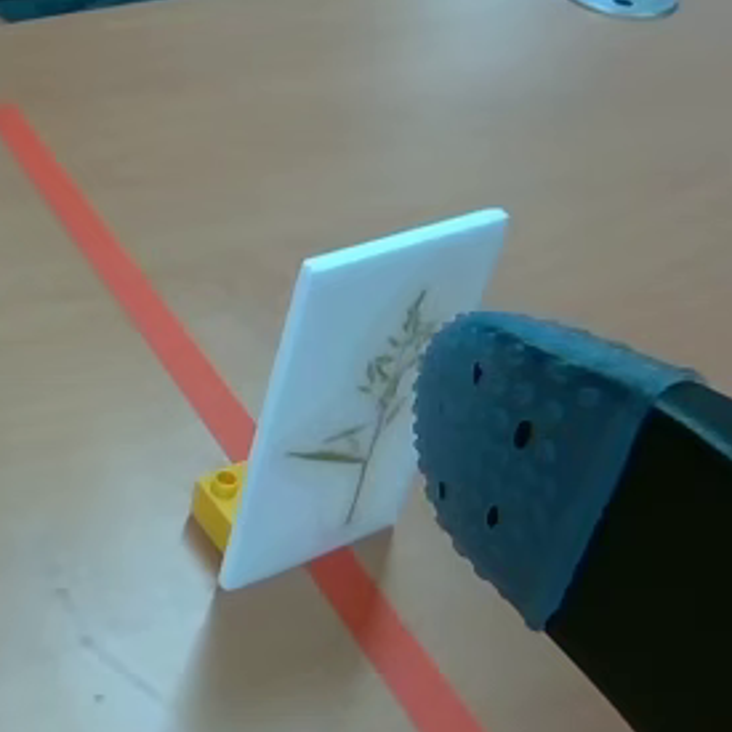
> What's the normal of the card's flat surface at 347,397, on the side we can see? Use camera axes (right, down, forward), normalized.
(0.63, 0.59, -0.51)
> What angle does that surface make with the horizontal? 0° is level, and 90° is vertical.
85 degrees.
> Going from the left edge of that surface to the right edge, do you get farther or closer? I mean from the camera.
Farther.
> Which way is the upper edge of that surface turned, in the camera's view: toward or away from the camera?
Toward.
